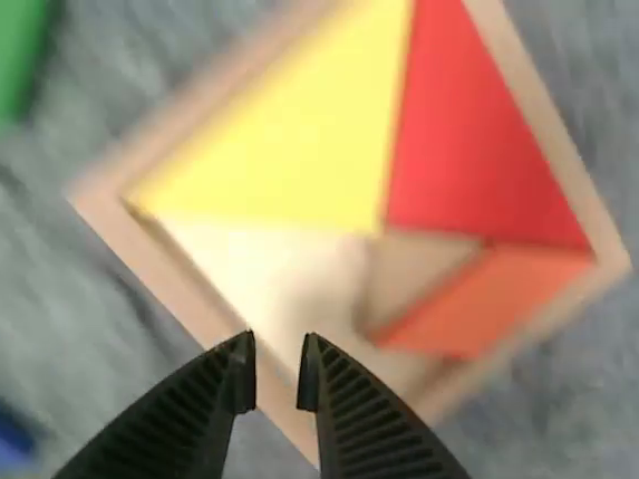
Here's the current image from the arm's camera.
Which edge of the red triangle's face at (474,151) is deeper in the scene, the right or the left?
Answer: the right edge
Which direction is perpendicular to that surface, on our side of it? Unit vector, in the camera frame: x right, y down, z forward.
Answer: [0.22, 0.22, -0.95]
